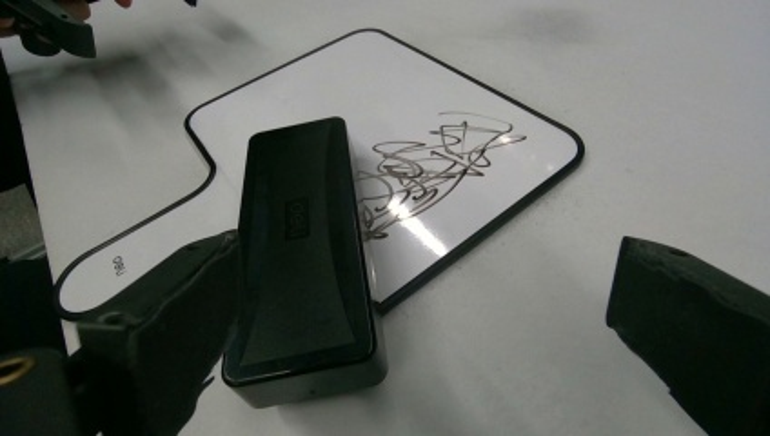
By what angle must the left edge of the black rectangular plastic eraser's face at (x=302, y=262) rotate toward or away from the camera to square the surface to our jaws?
Turn it toward the camera by 8 degrees.
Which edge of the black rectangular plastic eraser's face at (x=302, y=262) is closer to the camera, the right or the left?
The right edge.
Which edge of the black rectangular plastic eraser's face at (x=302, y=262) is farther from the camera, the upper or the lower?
The upper edge.
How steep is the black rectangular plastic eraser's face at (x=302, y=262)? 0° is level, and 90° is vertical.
1 degree.
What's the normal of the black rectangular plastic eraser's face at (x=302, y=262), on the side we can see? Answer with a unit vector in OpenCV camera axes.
[-0.13, -0.62, -0.78]
